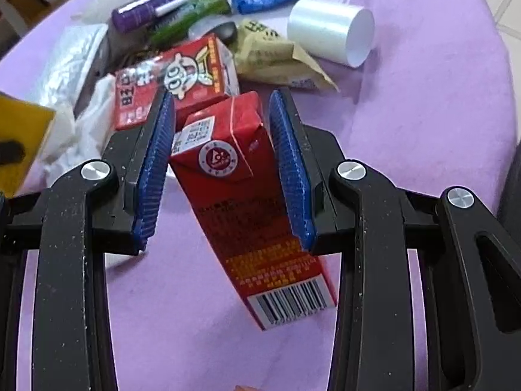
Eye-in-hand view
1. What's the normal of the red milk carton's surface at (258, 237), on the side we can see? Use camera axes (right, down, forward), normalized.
(-0.04, 0.50, -0.87)
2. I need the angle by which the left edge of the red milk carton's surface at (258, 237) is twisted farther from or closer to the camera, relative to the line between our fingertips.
9° farther from the camera
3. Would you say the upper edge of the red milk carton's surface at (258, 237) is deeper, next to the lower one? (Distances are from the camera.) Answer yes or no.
no
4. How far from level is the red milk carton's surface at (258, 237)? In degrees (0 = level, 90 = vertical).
57°
